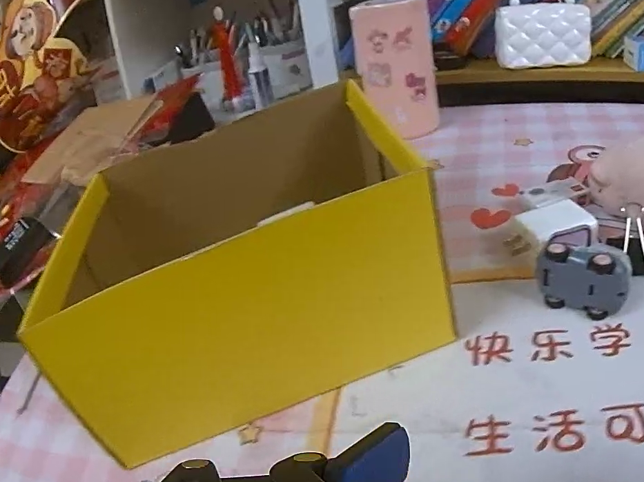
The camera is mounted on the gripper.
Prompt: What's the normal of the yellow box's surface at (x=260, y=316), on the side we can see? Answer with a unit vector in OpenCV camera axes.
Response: [0.17, 0.49, -0.86]

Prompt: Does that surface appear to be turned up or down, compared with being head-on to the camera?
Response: Down.

